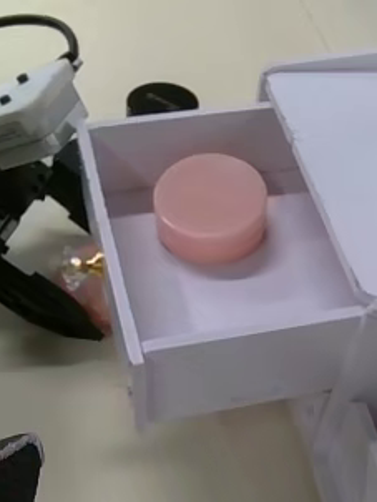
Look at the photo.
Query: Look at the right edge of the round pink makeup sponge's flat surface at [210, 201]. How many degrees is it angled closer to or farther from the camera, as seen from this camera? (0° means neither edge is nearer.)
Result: 3° farther from the camera
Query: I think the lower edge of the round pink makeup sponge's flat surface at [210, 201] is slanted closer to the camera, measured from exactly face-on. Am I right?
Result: yes
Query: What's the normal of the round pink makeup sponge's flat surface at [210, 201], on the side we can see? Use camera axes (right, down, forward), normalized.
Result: x=0.02, y=-0.66, z=-0.75
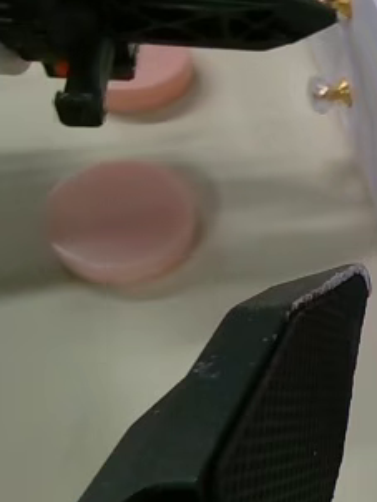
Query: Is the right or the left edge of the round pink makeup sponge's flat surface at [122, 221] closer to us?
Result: the right edge
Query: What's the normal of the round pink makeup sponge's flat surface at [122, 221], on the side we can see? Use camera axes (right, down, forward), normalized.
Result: x=-0.16, y=-0.51, z=-0.85
